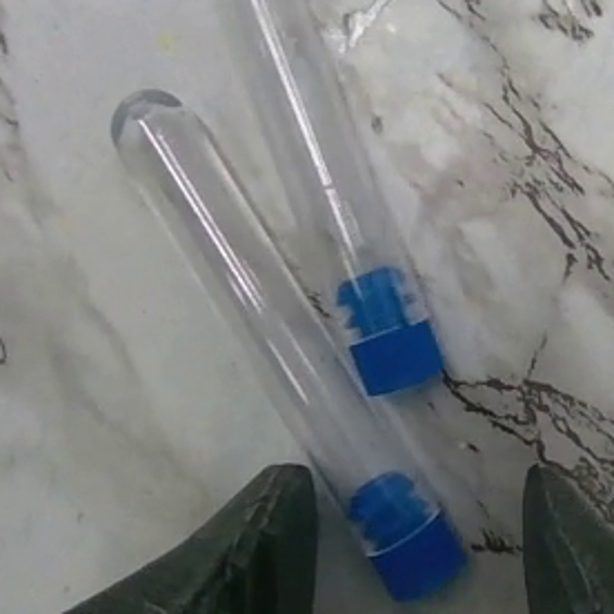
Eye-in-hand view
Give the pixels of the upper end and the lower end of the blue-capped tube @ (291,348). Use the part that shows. (131,96) and (442,586)
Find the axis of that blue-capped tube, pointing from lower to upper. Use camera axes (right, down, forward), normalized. x=-0.53, y=-0.85, z=0.06
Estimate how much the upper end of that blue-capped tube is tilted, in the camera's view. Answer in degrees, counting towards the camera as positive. -2
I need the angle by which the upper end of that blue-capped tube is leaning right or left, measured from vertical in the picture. 32 deg left
